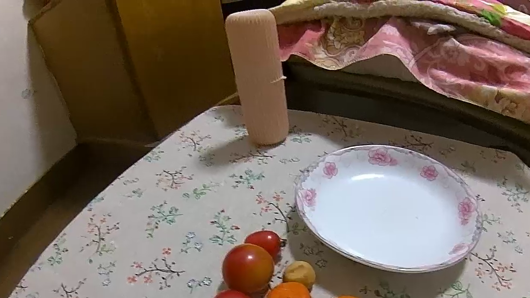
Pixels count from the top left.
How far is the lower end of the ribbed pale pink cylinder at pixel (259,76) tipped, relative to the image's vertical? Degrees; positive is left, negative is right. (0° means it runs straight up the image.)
-9
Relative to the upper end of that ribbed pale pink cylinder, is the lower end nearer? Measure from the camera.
no
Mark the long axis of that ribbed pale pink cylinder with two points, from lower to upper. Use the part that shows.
(269,144) and (248,10)
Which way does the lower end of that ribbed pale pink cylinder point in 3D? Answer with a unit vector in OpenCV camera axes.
(0.12, 0.85, 0.52)
